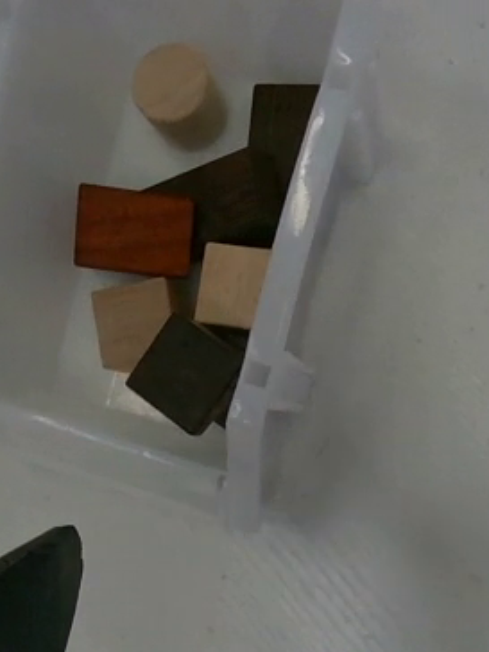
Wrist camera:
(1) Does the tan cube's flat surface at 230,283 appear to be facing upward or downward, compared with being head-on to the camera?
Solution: upward
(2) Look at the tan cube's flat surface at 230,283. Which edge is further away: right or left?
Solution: the left edge
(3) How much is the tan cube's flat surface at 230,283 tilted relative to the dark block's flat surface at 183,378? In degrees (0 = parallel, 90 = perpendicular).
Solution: 5 degrees
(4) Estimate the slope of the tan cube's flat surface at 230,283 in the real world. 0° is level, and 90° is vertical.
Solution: 4 degrees
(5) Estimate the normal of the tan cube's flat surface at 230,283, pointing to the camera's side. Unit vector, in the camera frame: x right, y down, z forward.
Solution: [-0.19, -0.14, -0.97]
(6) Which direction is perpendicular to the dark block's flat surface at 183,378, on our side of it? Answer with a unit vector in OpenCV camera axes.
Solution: [-0.28, -0.13, -0.95]
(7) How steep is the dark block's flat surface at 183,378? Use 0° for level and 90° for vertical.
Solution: 2 degrees
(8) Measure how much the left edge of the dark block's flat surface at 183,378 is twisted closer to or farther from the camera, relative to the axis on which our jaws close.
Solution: farther from the camera by 12 degrees
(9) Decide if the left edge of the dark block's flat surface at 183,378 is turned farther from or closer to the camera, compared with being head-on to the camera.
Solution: farther from the camera
